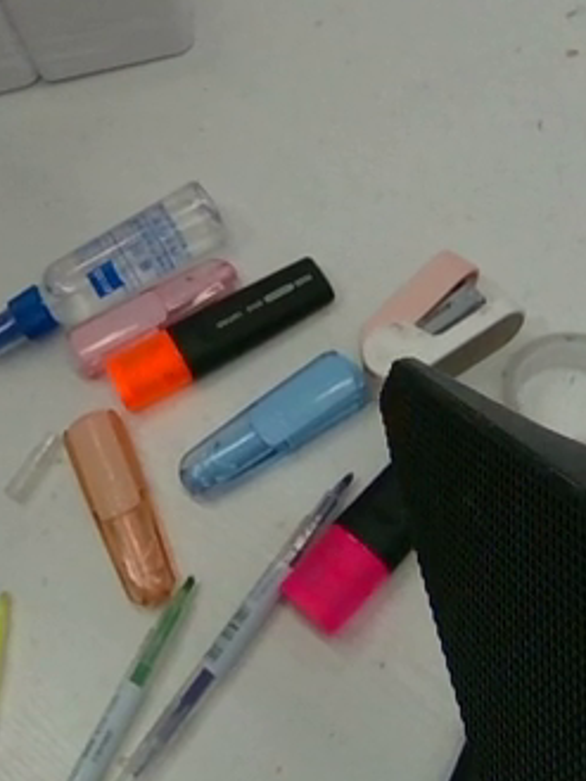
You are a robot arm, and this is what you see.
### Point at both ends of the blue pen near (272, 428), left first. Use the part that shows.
(185, 487) and (360, 367)

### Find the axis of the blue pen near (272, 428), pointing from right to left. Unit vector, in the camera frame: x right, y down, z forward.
[-0.82, 0.57, -0.06]

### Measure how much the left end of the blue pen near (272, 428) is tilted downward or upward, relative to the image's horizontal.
down by 34°

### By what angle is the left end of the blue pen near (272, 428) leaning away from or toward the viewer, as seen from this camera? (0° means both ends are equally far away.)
toward by 1°

